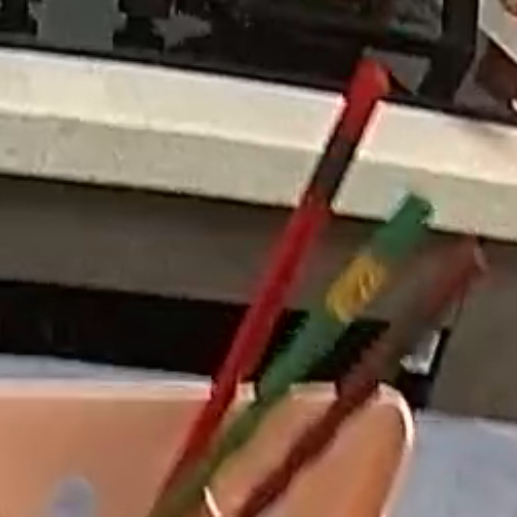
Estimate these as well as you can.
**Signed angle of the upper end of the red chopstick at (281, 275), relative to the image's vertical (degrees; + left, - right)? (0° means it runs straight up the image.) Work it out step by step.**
Ends: upper (380, 63); lower (177, 487)
Result: -26

